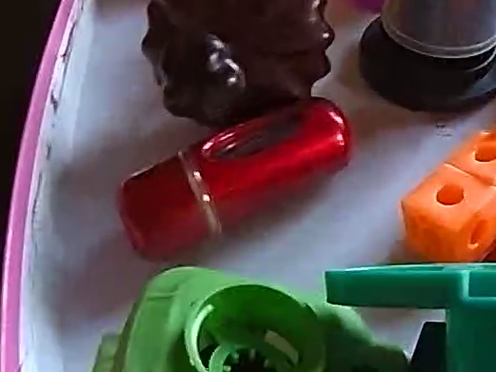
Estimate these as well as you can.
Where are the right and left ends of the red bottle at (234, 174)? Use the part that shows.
(344, 117) and (127, 235)
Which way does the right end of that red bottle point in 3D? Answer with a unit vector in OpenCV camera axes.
[0.87, -0.46, 0.20]
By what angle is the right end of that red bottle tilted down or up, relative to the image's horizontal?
Up by 29°.
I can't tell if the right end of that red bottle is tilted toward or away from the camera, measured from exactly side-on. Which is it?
Away from the camera.
